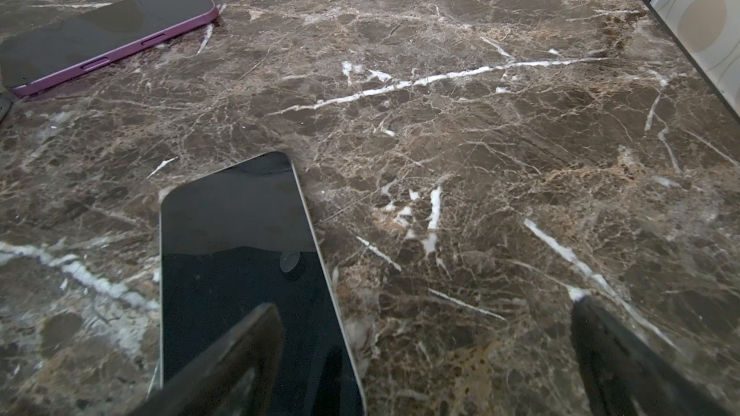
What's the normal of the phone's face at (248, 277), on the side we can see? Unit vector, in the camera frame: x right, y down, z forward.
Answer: x=-0.12, y=-0.43, z=-0.89
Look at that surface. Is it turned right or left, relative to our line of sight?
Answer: left
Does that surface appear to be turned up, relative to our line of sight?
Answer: yes
